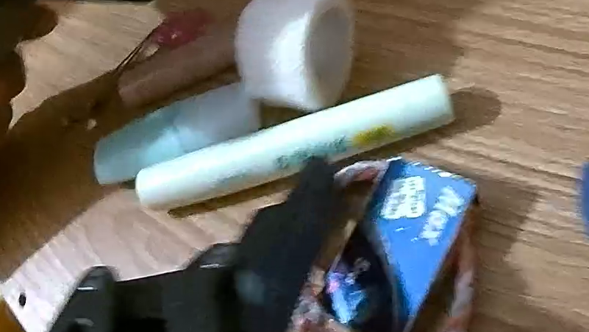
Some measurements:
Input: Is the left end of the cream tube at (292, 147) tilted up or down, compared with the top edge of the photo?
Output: Down.
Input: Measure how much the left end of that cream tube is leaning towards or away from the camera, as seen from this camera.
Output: Away from the camera by 16 degrees.
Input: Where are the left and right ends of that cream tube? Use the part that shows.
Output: (137, 196) and (449, 93)
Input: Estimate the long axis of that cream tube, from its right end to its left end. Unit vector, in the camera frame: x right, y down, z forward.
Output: (-0.92, 0.31, 0.25)
